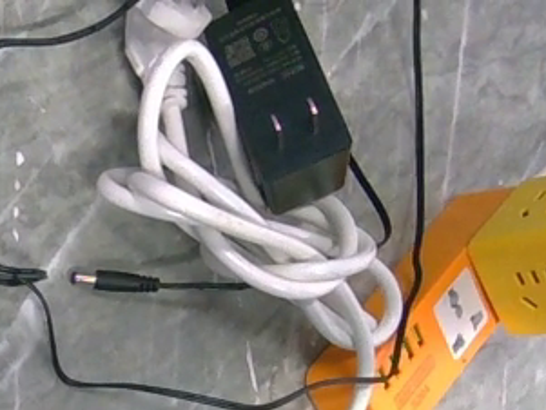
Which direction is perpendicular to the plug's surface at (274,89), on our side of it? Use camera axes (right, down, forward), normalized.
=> (-0.04, -0.34, -0.94)
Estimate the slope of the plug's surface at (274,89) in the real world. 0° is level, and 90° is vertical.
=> 51 degrees
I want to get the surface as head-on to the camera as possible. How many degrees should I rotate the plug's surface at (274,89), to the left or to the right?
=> Turn it right by 4 degrees
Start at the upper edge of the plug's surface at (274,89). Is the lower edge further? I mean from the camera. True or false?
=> False
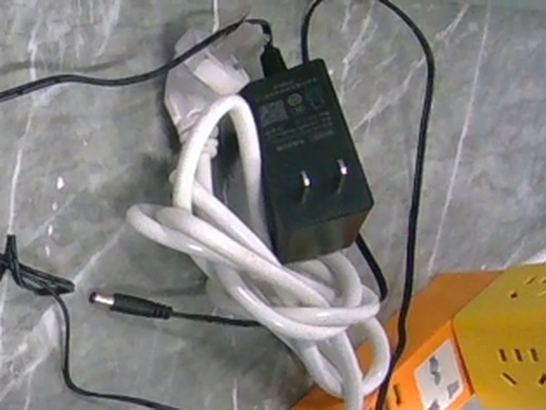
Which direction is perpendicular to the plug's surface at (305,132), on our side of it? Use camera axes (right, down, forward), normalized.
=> (0.06, -0.42, -0.91)
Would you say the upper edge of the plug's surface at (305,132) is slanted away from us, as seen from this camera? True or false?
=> True
